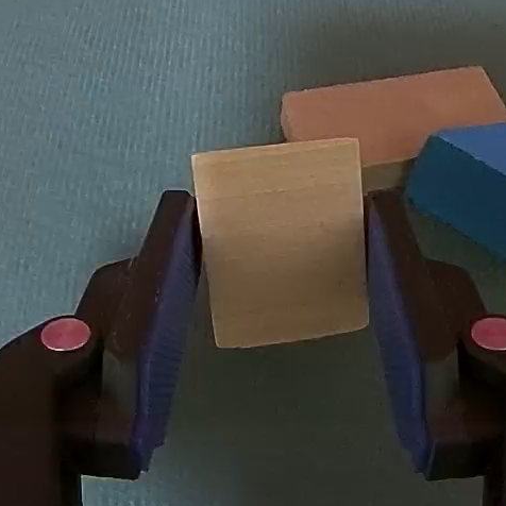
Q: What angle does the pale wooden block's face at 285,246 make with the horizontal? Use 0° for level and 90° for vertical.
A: 48°
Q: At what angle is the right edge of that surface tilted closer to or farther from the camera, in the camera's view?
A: 5° farther from the camera
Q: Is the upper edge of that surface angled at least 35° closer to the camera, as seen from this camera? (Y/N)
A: N
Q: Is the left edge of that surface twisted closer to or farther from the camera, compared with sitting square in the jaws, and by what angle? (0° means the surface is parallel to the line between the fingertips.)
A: 4° closer to the camera
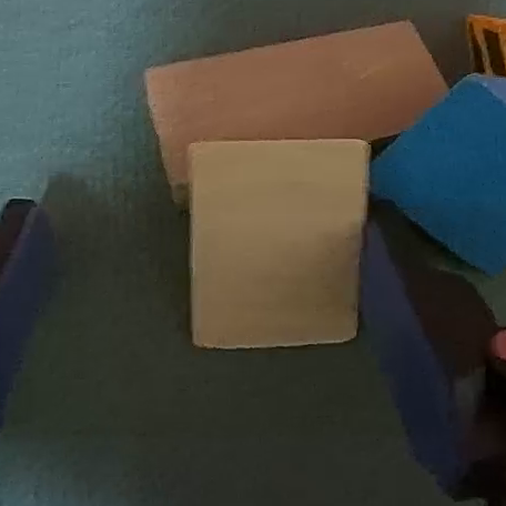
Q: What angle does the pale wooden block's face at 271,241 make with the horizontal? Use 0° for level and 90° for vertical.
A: 39°
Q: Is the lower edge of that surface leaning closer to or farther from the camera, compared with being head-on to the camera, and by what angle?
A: 17° farther from the camera
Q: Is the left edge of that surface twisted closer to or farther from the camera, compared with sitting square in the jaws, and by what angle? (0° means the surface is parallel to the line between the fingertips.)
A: 6° farther from the camera
